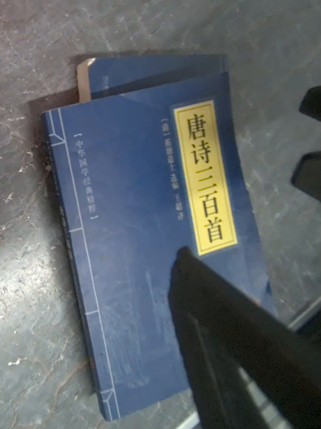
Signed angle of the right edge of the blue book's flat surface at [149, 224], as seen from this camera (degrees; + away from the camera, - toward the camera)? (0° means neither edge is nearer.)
42
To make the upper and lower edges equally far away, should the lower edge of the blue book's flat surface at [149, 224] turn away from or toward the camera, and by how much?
turn it 8° toward the camera
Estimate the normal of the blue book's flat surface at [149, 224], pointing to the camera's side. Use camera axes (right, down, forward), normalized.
[0.69, 0.08, -0.72]
